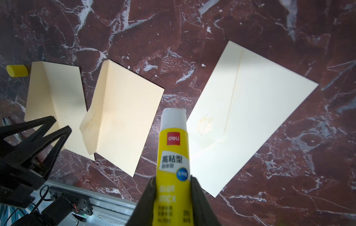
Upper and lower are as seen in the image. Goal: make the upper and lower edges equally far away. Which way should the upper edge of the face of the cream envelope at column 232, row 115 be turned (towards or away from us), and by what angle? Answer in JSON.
{"turn": "away", "degrees": 21}
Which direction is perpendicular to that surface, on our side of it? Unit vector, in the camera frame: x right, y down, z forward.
(-0.27, 0.33, -0.90)
